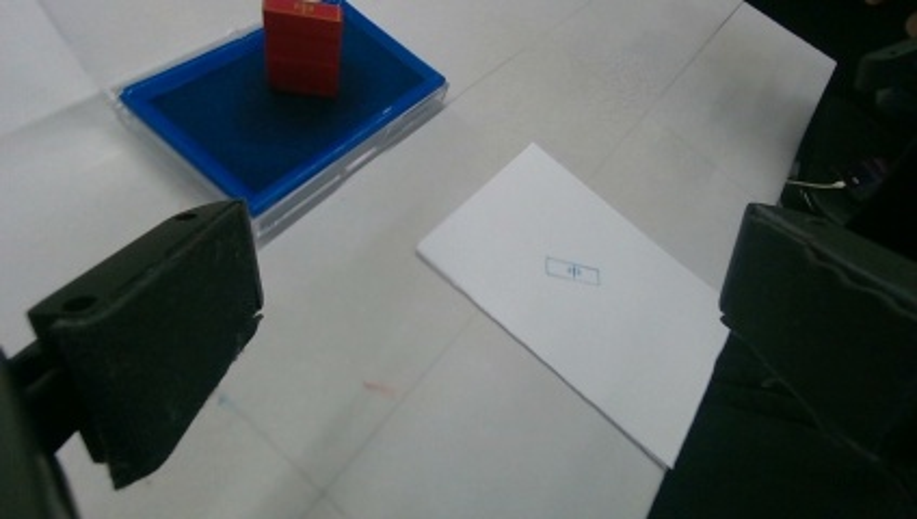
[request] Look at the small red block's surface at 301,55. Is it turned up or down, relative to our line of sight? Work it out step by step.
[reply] Normal (right, down, forward): [0.09, 0.88, -0.46]
Result: Down.
